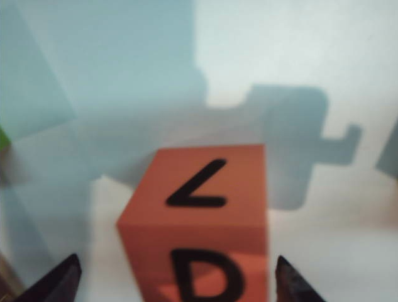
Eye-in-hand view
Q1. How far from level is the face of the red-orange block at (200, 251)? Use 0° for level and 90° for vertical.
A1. 1 degree

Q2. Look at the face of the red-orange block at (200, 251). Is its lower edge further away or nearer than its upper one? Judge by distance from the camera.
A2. further away

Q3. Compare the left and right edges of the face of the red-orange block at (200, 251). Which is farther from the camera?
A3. left

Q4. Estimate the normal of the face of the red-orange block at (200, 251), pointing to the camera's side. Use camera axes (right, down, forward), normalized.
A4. x=-0.15, y=0.47, z=-0.87

